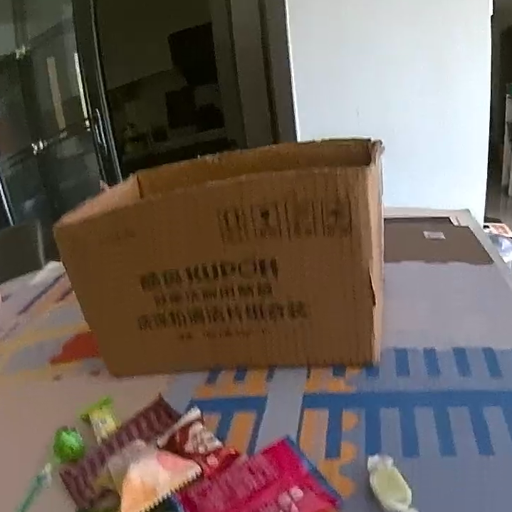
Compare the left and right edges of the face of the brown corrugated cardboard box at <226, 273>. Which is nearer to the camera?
the right edge

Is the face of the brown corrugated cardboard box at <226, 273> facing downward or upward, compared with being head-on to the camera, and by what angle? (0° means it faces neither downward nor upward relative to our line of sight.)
downward by 28 degrees

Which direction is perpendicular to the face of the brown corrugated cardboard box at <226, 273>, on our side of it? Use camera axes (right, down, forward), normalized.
(-0.25, 0.41, -0.88)

